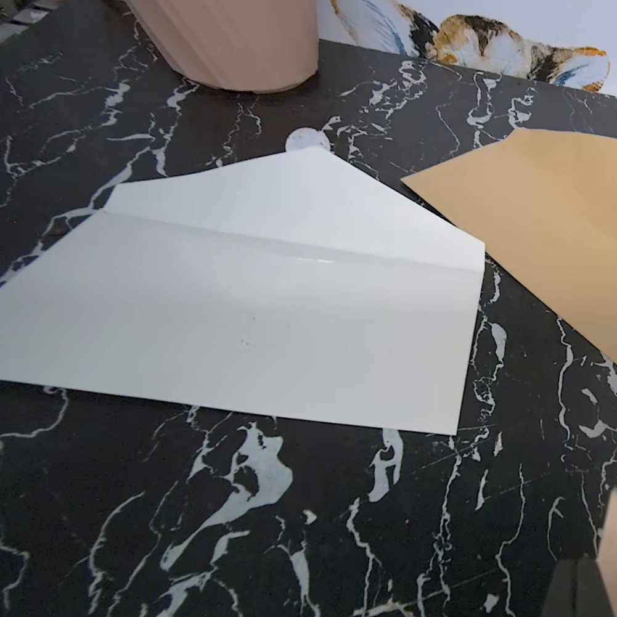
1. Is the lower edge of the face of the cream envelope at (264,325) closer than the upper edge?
yes
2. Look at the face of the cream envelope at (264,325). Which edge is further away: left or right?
left
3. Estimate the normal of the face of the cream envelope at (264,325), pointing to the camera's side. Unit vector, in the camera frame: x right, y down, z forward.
x=-0.23, y=-0.61, z=-0.75
